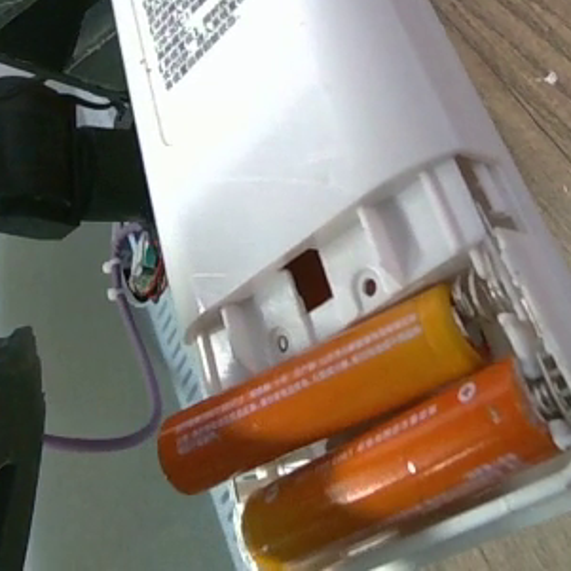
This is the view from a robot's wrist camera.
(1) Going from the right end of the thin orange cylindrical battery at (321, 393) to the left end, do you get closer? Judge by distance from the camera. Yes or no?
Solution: No.
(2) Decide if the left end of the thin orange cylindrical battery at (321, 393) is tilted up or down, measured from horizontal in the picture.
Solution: Down.
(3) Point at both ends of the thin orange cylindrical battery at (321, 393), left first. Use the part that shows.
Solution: (161, 465) and (470, 325)
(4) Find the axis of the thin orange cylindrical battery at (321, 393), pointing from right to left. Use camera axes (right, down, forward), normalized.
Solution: [-0.77, 0.40, 0.50]
